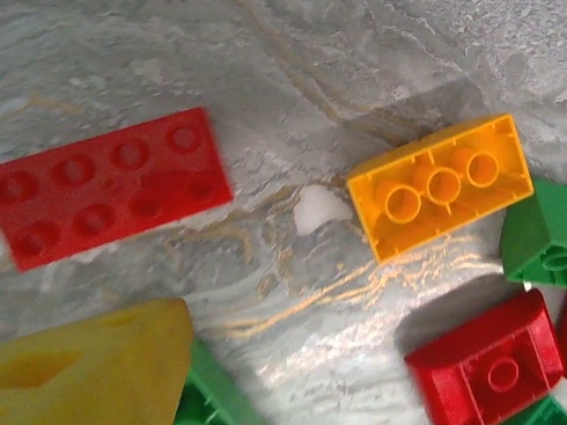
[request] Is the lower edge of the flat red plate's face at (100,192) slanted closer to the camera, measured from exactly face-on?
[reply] no
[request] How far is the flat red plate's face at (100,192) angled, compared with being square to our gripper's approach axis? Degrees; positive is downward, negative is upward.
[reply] -19
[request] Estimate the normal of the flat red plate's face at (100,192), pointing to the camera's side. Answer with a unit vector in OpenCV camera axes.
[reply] (0.06, 0.24, -0.97)
